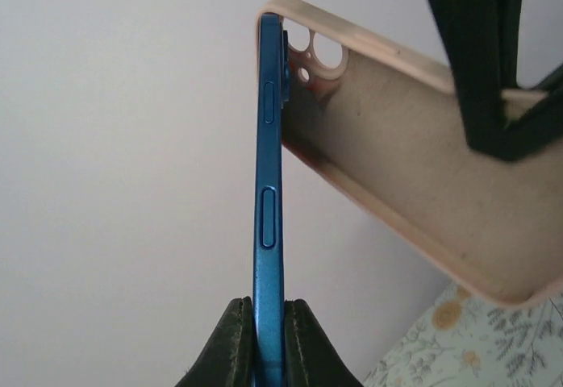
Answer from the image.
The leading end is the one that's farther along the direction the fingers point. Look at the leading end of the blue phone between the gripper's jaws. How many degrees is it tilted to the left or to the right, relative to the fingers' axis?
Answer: 2° right
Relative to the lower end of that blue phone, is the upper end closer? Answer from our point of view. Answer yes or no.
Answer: no
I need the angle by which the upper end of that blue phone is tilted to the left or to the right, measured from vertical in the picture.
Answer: 1° right
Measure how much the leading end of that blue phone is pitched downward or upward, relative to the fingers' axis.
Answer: 35° up
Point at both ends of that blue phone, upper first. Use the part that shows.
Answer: <273, 14> and <266, 386>
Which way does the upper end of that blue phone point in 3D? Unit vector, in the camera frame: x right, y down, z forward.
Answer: [0.00, -0.87, 0.50]
